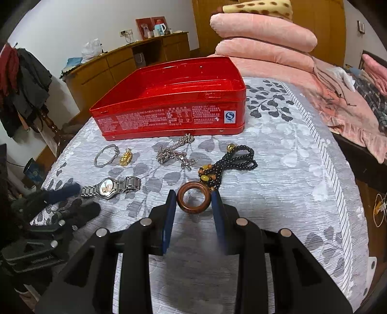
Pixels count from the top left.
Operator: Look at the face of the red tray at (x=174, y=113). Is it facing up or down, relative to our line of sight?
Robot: Down
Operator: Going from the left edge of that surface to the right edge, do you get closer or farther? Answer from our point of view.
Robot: Closer
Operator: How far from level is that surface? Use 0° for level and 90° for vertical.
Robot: 89°
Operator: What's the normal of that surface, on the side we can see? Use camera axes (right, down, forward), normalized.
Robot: [-0.10, 0.74, -0.66]
